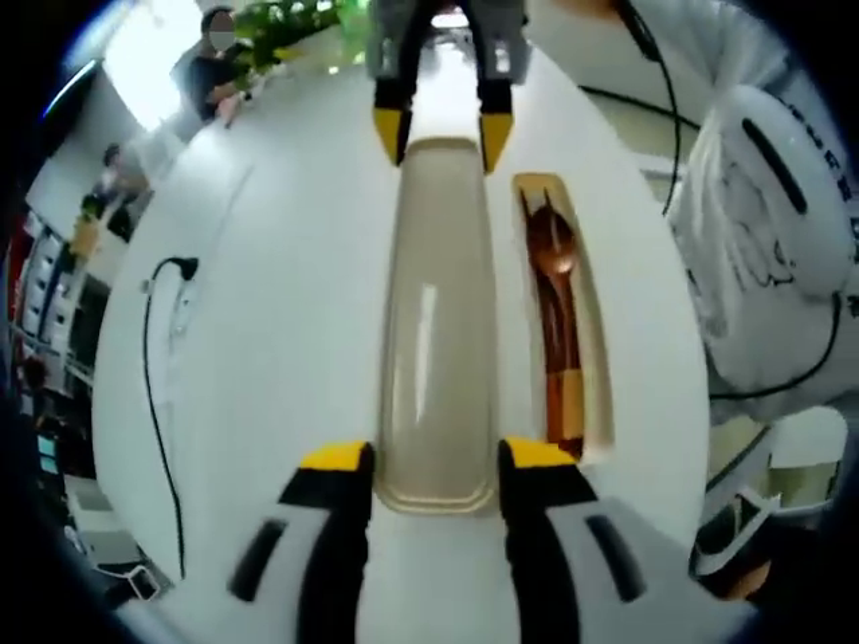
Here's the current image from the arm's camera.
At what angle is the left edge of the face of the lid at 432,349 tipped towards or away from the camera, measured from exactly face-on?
3° away from the camera

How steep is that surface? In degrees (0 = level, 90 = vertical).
5°

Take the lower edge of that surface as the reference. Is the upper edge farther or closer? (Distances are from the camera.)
Farther

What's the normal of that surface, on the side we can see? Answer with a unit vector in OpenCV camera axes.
[-0.06, -0.33, -0.94]

